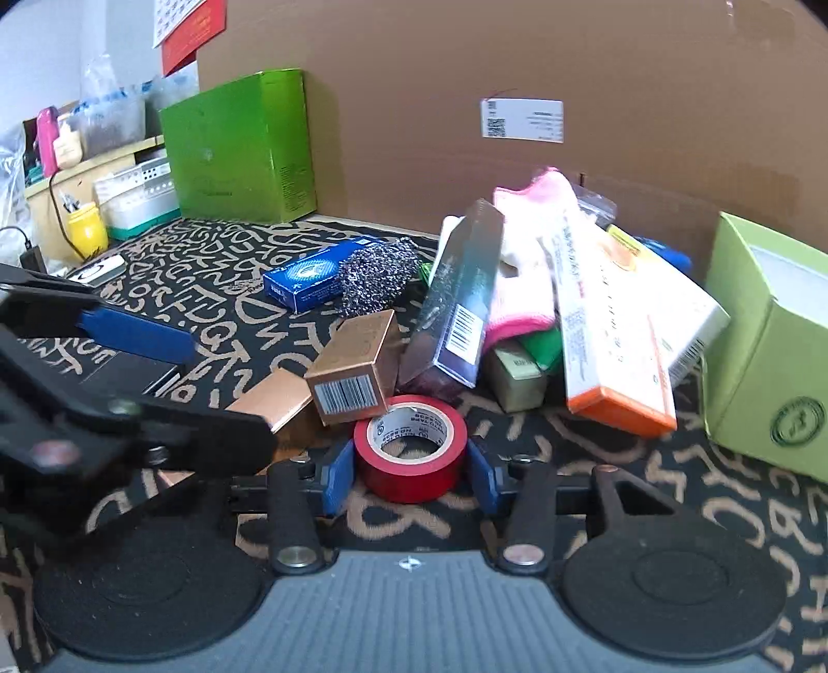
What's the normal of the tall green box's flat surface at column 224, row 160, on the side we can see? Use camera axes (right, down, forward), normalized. [-0.46, 0.54, -0.70]
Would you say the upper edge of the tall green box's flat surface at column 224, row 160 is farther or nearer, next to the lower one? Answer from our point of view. nearer
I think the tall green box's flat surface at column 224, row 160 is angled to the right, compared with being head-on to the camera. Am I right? no
